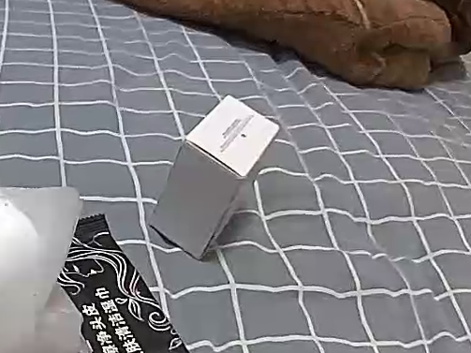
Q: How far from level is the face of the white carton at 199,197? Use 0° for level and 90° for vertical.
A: 90 deg
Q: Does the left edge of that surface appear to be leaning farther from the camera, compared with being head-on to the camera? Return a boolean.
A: true
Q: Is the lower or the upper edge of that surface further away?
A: the lower edge
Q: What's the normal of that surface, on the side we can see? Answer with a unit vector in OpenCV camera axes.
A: (-0.37, 0.42, -0.83)
